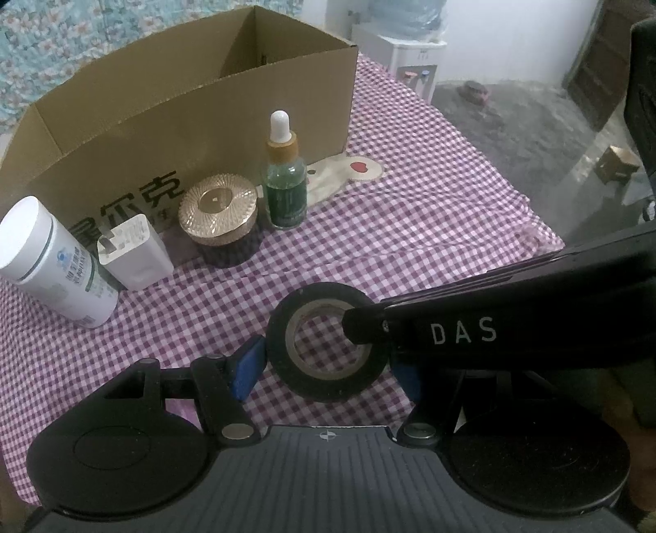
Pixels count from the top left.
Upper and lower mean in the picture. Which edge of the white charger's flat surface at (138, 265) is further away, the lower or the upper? The lower edge.
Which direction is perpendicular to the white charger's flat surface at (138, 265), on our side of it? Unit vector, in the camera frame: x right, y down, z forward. [0.52, 0.76, -0.40]
